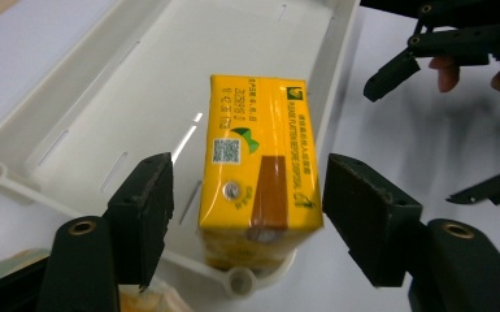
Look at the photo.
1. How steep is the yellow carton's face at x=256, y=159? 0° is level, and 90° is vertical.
2°
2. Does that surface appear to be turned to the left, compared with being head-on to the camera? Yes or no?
No
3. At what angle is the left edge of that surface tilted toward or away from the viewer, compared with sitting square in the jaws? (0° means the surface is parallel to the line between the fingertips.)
2° toward the viewer
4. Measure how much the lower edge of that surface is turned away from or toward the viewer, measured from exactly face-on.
26° toward the viewer
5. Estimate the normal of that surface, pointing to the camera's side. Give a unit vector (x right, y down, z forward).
x=0.12, y=-0.44, z=-0.89
